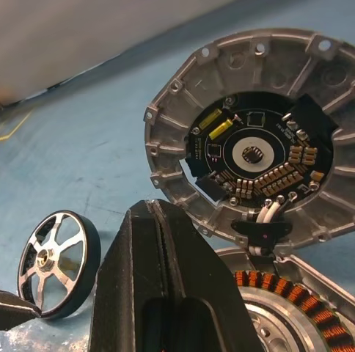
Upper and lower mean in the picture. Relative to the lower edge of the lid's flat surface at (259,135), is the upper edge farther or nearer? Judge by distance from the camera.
nearer
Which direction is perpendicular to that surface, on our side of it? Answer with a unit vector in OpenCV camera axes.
(-0.33, 0.49, -0.80)
